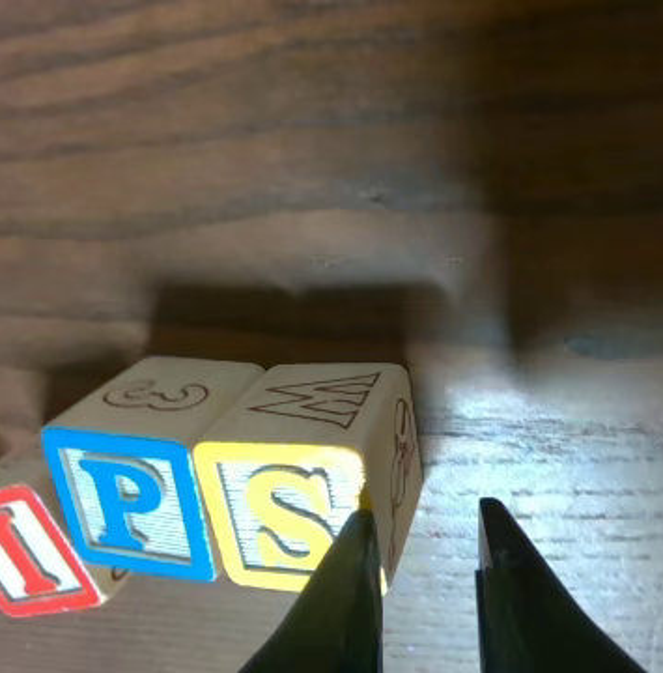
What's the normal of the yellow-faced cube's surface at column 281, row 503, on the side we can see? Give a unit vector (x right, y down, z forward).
(-0.31, 0.34, -0.89)
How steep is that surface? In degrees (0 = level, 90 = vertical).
3 deg
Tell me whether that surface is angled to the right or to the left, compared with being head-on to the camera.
left
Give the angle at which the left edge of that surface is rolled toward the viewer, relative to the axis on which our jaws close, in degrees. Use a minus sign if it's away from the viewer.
-11
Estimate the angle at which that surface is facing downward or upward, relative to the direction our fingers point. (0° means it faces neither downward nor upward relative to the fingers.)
up by 4 deg
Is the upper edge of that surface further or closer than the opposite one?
closer
